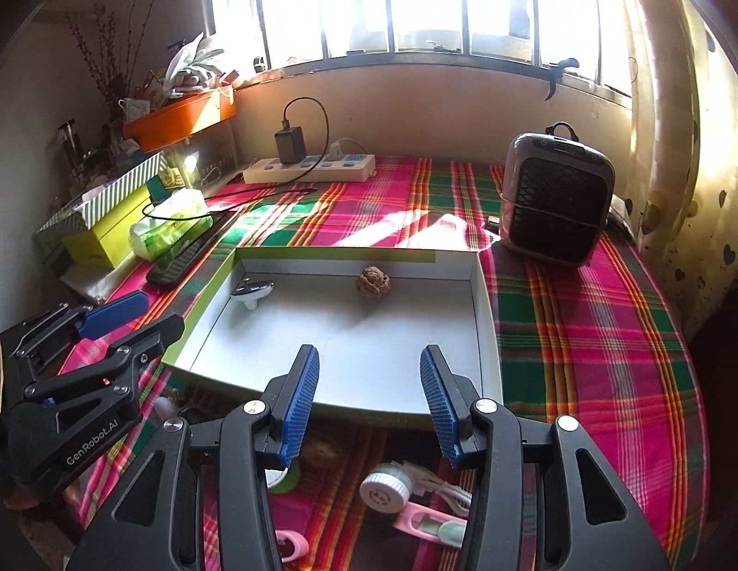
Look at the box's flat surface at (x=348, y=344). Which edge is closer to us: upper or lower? Lower
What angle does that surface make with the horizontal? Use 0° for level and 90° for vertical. 1°
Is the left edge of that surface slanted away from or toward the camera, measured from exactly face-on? Away
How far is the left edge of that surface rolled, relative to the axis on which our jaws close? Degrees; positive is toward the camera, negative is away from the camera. -5
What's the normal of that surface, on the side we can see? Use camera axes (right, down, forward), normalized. [-0.08, -0.70, -0.71]
